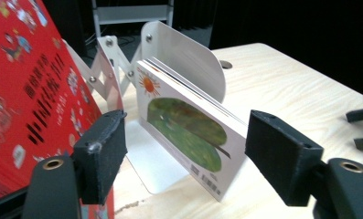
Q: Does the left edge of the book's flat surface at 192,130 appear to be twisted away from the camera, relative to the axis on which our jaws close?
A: yep
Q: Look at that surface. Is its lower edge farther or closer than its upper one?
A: farther
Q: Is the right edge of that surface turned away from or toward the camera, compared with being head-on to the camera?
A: toward the camera
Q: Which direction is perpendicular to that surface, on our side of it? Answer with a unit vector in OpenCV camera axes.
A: x=-0.69, y=0.44, z=-0.58
